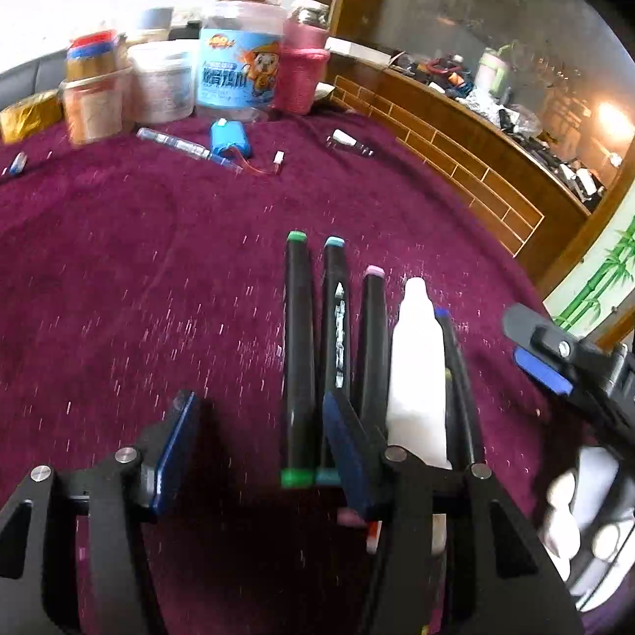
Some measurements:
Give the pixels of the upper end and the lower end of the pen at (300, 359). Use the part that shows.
(296, 230) and (298, 487)

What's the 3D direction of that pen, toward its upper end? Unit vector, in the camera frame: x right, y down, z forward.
(-0.05, -0.83, 0.56)

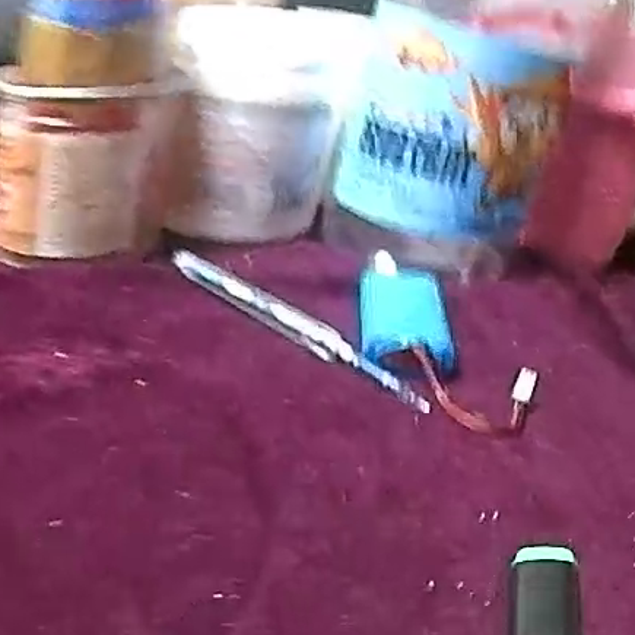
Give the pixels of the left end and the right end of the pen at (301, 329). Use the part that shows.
(172, 255) and (430, 406)

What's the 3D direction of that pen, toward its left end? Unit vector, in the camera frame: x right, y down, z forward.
(-0.75, -0.46, 0.48)

